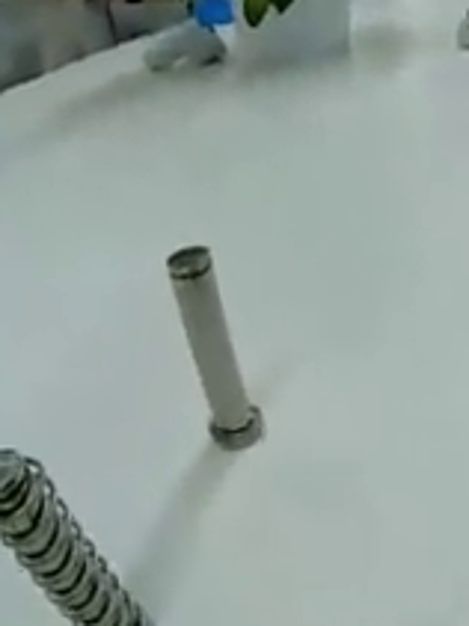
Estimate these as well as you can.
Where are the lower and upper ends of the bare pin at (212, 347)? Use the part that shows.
(243, 446) and (186, 247)

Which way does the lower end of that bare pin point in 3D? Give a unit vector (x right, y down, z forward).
[0.21, 0.81, 0.54]

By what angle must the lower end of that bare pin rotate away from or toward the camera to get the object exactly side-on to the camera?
turn it 36 degrees toward the camera

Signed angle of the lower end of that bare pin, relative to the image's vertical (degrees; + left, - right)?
-16

